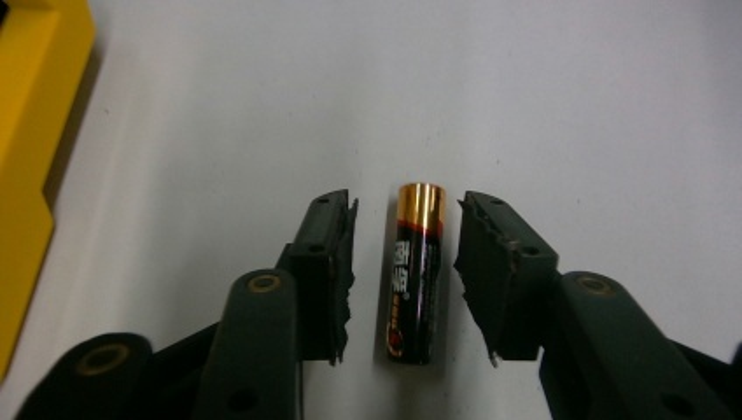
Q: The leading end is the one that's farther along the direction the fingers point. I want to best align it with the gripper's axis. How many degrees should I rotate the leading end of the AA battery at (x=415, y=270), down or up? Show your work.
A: Ends: upper (x=422, y=183); lower (x=408, y=363)
Axis, lower to upper (right, down, forward): x=0.10, y=-0.97, z=0.21
Fingers: x=0.00, y=-0.30, z=0.95
Result: turn it down by 60°
